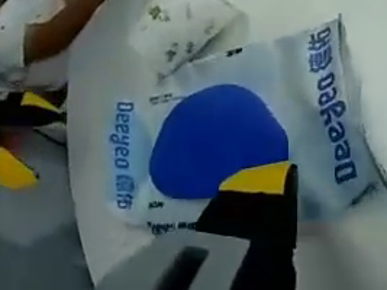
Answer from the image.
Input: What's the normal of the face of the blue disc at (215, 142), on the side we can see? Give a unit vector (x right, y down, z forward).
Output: (-0.69, -0.28, -0.67)
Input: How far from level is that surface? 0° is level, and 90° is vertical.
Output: 0°
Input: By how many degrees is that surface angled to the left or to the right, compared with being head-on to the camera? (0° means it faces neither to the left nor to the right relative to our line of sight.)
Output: 42° left
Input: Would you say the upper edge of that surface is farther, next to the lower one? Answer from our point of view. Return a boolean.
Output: True
